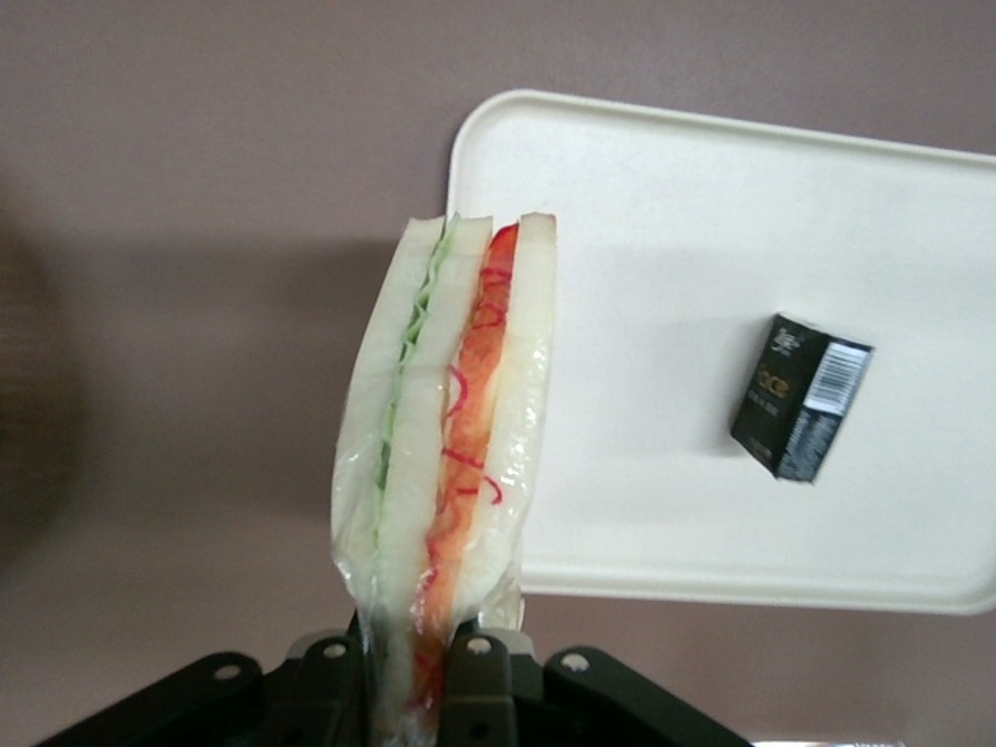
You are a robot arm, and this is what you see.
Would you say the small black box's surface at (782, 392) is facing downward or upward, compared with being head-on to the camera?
up
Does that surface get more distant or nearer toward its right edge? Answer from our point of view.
nearer
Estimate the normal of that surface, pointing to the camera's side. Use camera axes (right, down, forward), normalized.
x=-0.97, y=-0.19, z=-0.14
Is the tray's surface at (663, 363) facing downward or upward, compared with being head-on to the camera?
down
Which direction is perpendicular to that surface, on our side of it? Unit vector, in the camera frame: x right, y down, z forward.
x=0.06, y=0.30, z=-0.95
